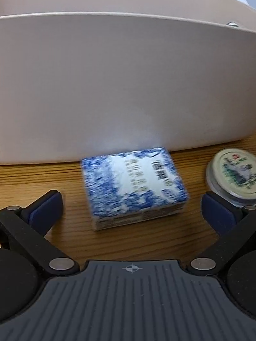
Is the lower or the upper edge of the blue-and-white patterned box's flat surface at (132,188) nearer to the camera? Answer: The lower edge
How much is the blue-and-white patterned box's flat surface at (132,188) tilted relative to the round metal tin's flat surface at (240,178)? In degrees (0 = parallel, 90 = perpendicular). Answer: 4°
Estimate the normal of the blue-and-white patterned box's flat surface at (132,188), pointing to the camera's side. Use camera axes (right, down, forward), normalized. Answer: (0.06, -0.64, -0.77)
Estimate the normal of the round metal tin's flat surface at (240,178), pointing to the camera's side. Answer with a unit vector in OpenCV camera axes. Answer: (0.11, -0.60, -0.79)
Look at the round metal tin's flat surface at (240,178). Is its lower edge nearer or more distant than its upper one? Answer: Nearer
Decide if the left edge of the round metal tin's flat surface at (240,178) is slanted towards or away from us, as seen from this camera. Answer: Towards us
